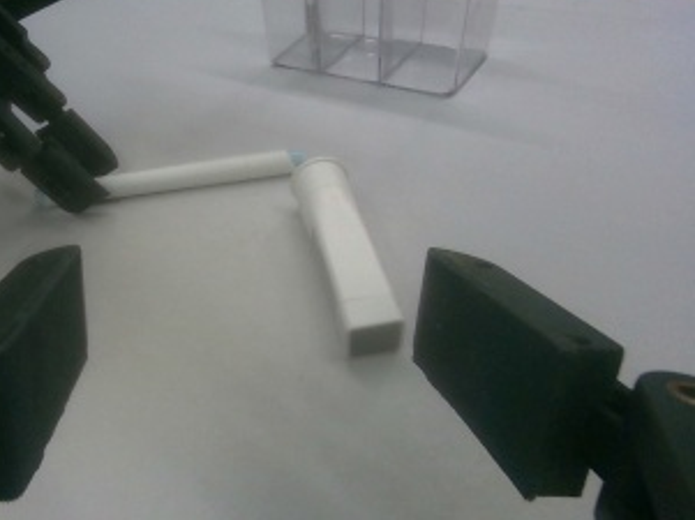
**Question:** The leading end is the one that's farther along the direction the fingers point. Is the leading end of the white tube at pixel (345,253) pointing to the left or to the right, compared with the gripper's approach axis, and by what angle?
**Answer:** 5° to the left

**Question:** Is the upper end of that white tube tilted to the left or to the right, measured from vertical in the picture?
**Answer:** To the left

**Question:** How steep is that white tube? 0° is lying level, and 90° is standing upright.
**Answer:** 1°

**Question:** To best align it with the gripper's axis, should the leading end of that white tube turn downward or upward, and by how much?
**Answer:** Turn it 27° downward

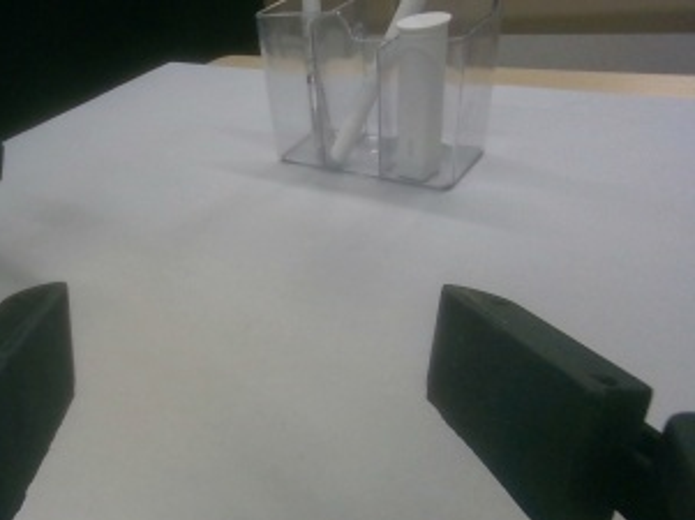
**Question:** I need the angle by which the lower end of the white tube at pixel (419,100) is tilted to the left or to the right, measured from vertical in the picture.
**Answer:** 3° to the left

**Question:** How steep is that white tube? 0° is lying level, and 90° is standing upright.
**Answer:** 86°

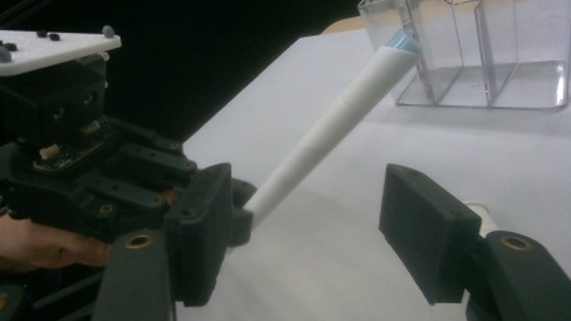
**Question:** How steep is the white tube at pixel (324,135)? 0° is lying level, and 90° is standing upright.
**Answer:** 29°

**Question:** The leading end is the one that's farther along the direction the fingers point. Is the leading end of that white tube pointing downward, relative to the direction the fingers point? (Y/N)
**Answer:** Y

